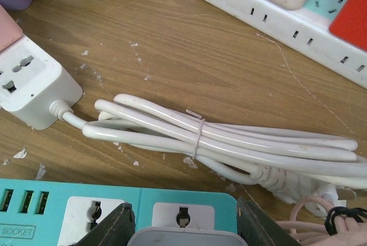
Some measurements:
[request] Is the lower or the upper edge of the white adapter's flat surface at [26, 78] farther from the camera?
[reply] Upper
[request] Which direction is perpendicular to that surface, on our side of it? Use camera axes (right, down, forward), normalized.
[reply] x=-0.05, y=-0.41, z=-0.91
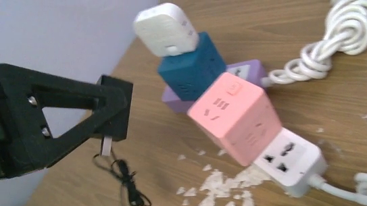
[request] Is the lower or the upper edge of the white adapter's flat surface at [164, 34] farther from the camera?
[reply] Lower
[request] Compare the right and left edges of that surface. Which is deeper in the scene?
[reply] Left
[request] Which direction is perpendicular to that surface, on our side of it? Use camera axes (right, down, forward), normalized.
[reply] x=-0.34, y=0.80, z=-0.49
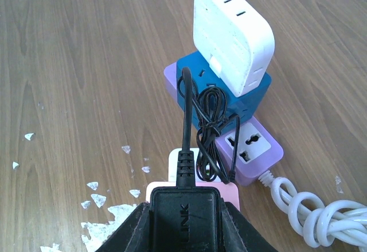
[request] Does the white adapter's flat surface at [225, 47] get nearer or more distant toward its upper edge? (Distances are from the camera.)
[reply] Nearer
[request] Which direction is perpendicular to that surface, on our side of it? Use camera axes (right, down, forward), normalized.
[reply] x=-0.87, y=0.46, z=-0.20
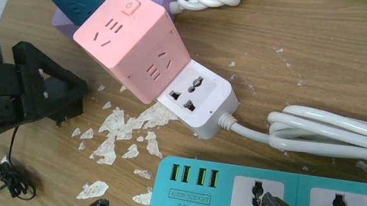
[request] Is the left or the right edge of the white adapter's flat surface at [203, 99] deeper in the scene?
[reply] Left
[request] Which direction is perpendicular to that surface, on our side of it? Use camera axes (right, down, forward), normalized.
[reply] x=-0.34, y=-0.42, z=-0.84
